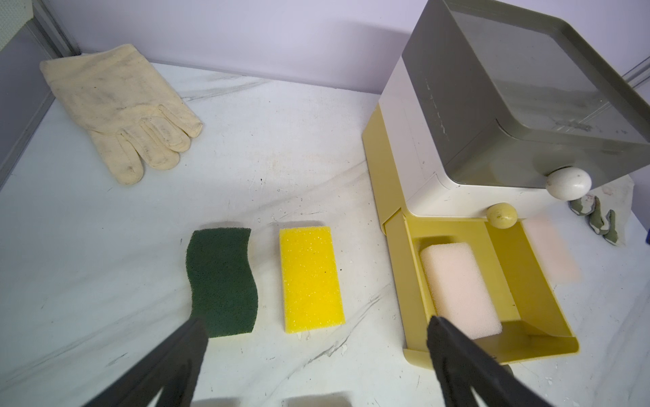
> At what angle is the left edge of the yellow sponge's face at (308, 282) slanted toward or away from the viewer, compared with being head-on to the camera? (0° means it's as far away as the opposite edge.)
12 degrees toward the viewer
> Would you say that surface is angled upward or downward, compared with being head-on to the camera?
upward
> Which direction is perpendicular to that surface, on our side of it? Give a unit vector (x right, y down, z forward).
[0.27, -0.45, -0.85]
